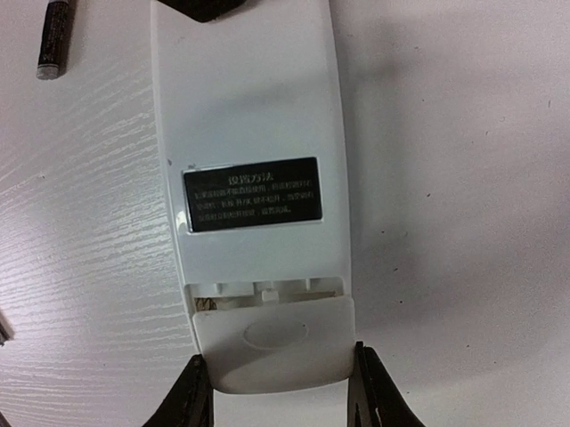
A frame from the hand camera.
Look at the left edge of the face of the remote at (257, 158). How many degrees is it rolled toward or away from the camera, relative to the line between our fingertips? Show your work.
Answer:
Normal (right, down, forward): [-0.02, 0.18, -0.98]
Line between the fingertips: [1.00, -0.02, 0.03]
Result: Away from the camera by 3 degrees
